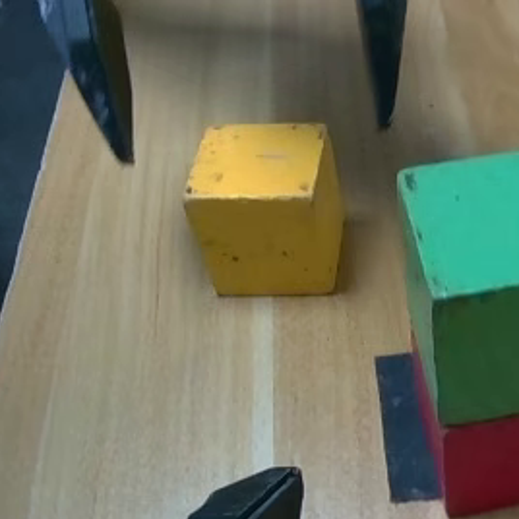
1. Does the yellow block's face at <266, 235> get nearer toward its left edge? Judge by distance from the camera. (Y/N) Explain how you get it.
Normal (right, down, forward): x=-0.13, y=0.61, z=-0.78
Result: N
